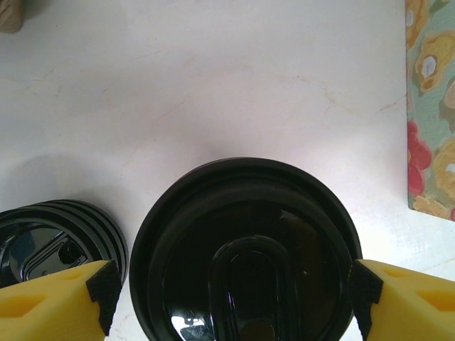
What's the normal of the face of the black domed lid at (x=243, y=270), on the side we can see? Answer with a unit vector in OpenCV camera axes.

x=-0.02, y=0.07, z=-1.00

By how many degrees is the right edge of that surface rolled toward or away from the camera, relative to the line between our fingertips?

0°

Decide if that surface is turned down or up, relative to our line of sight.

down

